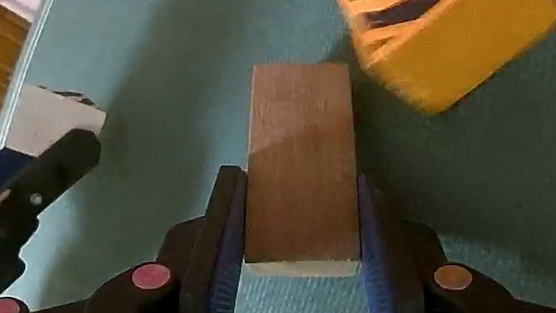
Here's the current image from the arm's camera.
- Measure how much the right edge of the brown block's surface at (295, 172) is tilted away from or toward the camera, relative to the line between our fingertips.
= 4 degrees toward
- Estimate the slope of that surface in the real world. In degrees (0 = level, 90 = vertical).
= 37 degrees
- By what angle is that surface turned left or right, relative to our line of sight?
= 4 degrees left
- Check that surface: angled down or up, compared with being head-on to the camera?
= Up
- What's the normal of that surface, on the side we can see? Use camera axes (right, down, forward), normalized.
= (-0.10, -0.46, -0.88)
